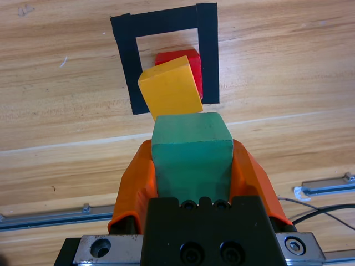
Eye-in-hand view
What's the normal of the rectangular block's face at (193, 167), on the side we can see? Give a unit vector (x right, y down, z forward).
x=0.00, y=0.39, z=-0.92
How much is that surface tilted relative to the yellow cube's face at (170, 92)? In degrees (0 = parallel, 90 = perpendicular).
6°
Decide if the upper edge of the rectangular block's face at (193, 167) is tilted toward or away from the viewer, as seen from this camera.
Toward the viewer
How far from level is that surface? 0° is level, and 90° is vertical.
7°
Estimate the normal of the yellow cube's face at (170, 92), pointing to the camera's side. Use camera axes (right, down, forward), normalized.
x=0.03, y=0.48, z=-0.87
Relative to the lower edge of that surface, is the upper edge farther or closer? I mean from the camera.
Closer
